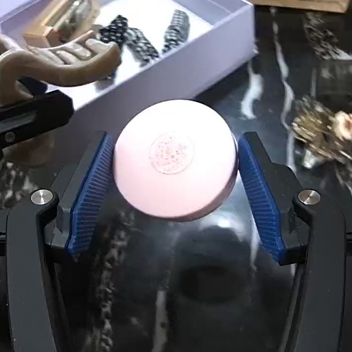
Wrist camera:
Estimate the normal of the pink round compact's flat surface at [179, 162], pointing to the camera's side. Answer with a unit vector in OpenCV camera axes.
[-0.23, -0.23, -0.94]
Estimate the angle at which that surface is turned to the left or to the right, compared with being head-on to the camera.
Left by 13°
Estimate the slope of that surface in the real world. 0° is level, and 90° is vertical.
11°
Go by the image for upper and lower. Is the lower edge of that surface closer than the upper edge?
Yes
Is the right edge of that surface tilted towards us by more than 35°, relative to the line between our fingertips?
No
